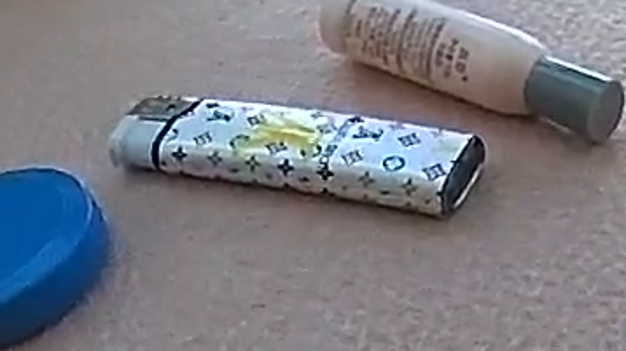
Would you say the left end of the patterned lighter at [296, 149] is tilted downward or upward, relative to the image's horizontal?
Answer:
upward
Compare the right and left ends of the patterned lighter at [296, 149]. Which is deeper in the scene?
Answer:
the left end
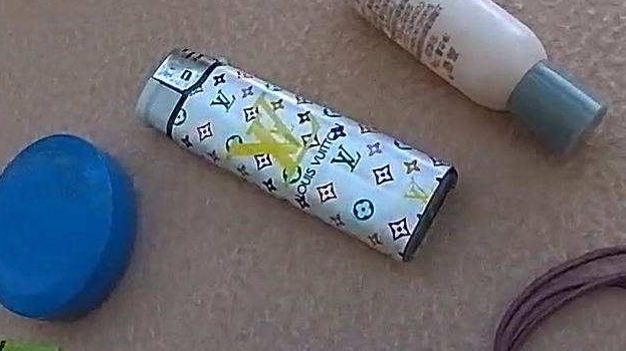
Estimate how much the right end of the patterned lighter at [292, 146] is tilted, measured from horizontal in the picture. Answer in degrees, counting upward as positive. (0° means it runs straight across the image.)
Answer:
-27
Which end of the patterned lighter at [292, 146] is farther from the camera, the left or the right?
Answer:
the left end
